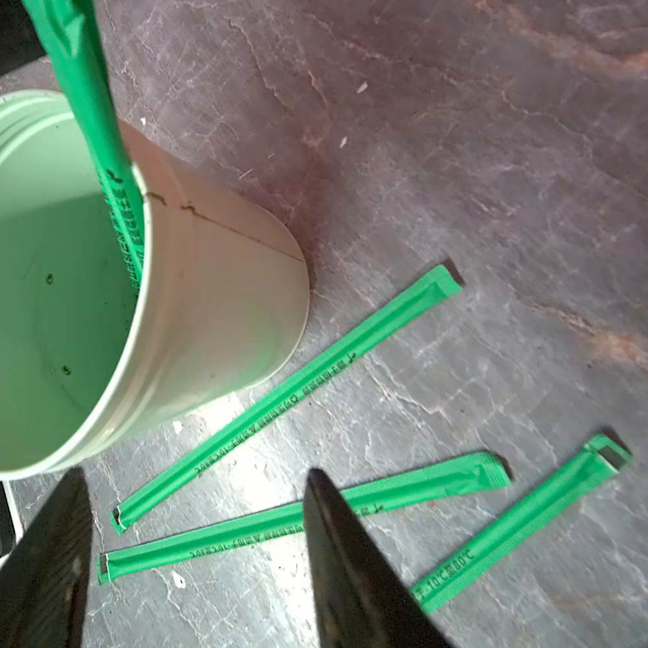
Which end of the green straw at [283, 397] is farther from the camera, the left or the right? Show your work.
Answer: Ends: right [450, 273]; left [113, 523]
Axis, left to right (right, down, forward): x=0.78, y=-0.59, z=-0.19
Result: The left end.
